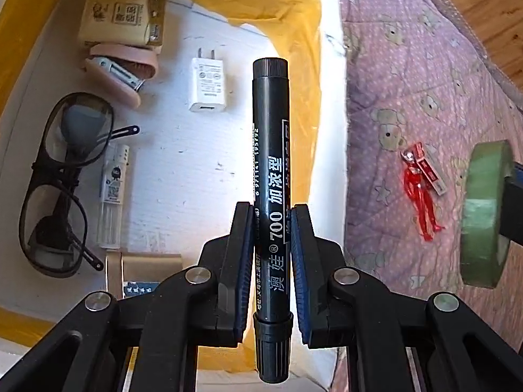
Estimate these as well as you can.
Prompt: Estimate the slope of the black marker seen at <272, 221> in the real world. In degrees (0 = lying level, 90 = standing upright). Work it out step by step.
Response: Ends: lower <273, 383>; upper <270, 57>
Axis, upper to lower (right, down, forward): x=0.01, y=1.00, z=0.06
Up: x=0.43, y=-0.12, z=-0.90
Result: 10 degrees

